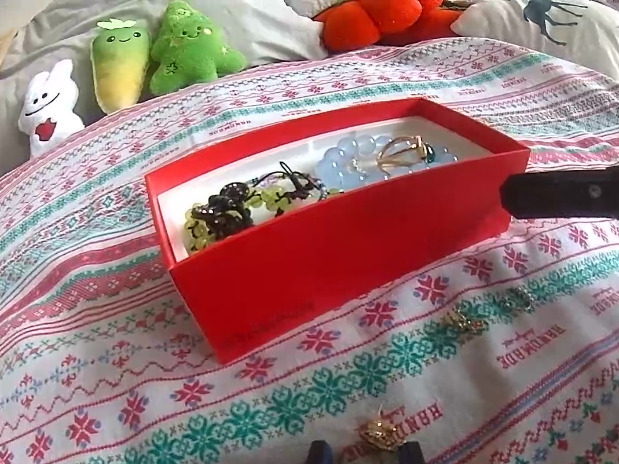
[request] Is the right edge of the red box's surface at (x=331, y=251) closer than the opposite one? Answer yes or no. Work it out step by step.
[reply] Normal (right, down, forward): (0.44, 0.46, -0.77)
Result: no
